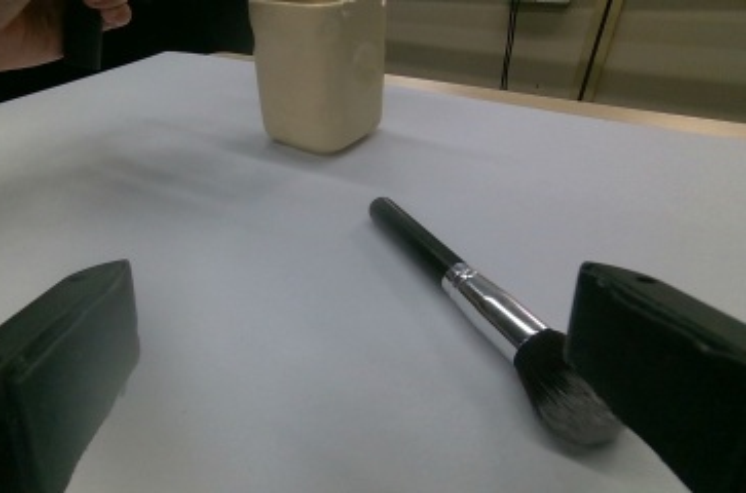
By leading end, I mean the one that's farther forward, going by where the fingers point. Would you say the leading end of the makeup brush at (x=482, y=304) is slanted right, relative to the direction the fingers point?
No

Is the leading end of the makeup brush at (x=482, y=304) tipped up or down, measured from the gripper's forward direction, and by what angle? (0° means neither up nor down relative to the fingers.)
14 deg up

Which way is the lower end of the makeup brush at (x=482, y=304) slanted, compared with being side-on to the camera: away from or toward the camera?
Toward the camera

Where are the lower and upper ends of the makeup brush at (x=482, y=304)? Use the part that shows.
(x=614, y=438) and (x=376, y=198)

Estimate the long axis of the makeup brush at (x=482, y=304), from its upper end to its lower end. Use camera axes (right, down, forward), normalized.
(0.41, 0.51, -0.75)

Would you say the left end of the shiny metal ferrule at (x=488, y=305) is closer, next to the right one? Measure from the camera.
No

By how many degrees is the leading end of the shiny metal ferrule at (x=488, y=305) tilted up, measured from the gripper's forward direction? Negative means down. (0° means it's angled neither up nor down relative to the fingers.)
15

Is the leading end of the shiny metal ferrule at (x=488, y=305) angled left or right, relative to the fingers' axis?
Left

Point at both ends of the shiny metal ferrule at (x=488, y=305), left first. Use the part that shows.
(x=449, y=269) and (x=529, y=344)

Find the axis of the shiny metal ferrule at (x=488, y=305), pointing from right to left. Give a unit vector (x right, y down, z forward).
(-0.45, -0.51, 0.73)

